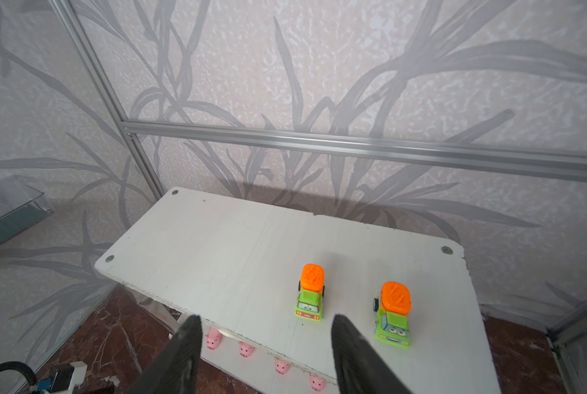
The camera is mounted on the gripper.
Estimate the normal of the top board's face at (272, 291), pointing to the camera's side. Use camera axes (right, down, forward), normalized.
x=-0.05, y=-0.77, z=-0.64
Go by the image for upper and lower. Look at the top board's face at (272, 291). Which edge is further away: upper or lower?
The upper edge.
